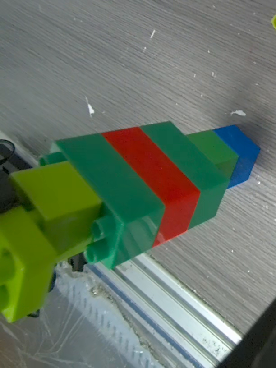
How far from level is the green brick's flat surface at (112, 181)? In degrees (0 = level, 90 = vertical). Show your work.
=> Normal (right, down, forward): [0.17, -0.64, -0.75]
Up: [-0.87, 0.25, -0.42]
Result: 90°.
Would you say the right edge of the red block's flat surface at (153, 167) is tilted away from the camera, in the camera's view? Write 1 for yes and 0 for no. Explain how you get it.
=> Normal (right, down, forward): [0.15, -0.64, -0.76]
Result: 1
